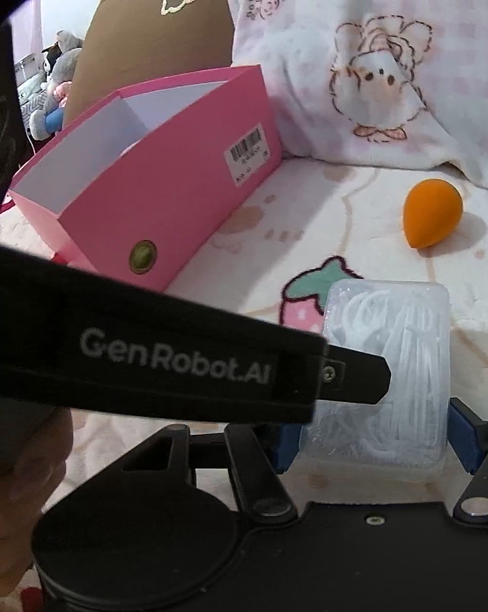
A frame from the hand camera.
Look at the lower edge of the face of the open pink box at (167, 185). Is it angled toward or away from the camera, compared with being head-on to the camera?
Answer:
away from the camera
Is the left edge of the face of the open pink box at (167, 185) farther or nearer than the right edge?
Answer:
nearer
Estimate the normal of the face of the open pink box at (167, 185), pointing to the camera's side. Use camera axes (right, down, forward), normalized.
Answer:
x=0.73, y=0.34, z=-0.60
